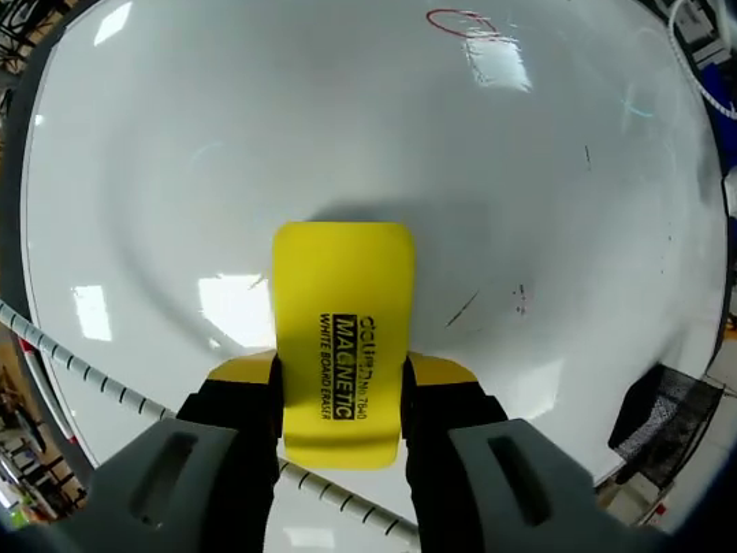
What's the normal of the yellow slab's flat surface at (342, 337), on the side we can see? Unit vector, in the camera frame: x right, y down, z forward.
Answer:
x=0.08, y=0.12, z=-0.99
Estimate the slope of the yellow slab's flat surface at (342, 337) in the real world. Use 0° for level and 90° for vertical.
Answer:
2 degrees
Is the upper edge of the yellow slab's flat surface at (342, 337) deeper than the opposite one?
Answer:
no
